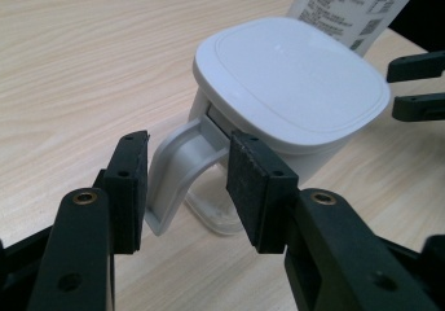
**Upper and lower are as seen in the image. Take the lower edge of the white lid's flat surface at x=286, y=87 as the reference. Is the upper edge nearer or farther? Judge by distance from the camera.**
farther

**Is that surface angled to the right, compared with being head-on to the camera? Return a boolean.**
true

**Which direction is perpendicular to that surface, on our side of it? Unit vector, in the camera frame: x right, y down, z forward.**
x=0.27, y=-0.54, z=-0.79

